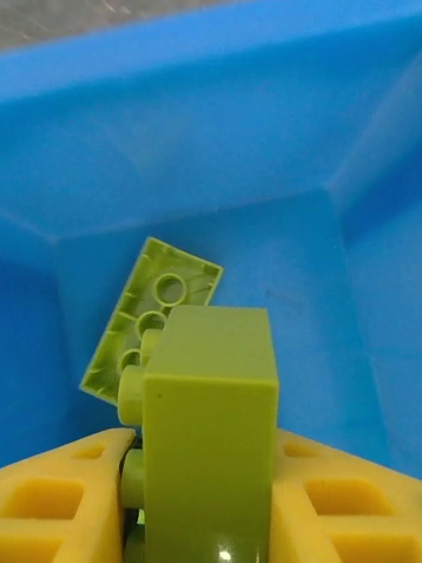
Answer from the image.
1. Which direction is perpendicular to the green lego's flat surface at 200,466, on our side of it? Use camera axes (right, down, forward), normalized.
x=-0.07, y=0.23, z=-0.97
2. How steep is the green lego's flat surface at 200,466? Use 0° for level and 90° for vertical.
20 degrees.
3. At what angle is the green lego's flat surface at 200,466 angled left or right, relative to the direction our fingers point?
6 degrees left.
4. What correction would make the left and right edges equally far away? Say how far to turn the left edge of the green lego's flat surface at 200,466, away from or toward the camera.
Turn it 7 degrees toward the camera.
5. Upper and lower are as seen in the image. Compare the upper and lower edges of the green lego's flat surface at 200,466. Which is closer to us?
Upper.
